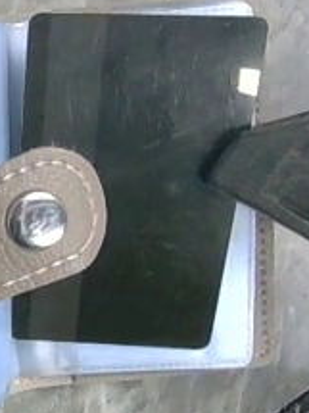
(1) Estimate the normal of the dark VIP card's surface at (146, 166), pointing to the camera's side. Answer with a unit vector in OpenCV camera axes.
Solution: x=0.28, y=0.18, z=-0.94
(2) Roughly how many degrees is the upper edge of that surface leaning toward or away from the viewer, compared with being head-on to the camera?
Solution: toward the viewer by 8°
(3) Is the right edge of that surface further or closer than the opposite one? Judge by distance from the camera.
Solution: further
